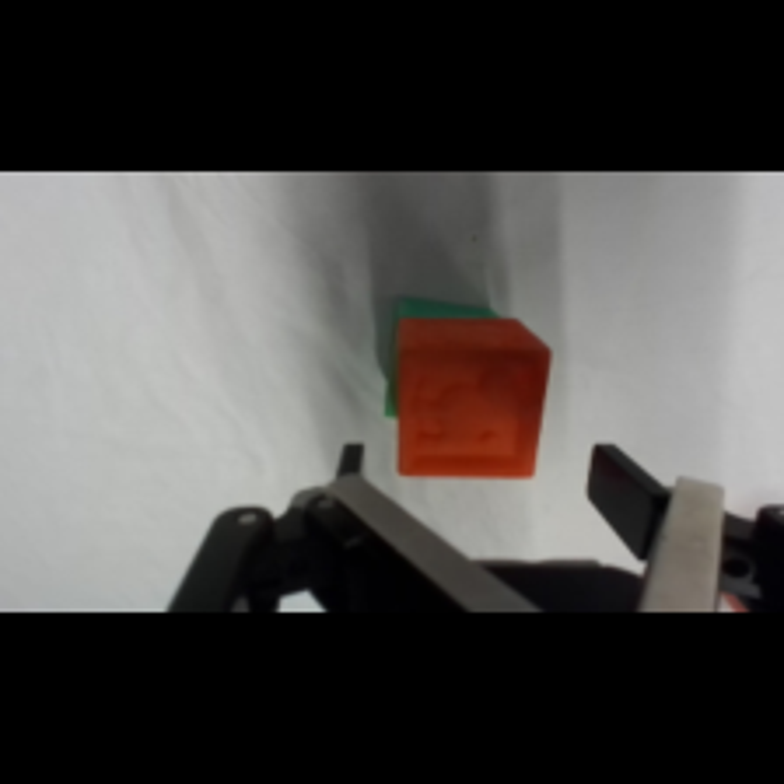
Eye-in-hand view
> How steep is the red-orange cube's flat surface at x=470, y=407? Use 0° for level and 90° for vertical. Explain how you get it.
Normal (right, down, forward): x=-0.02, y=0.28, z=-0.96
Up: x=0.00, y=0.35, z=-0.94
Result: 4°
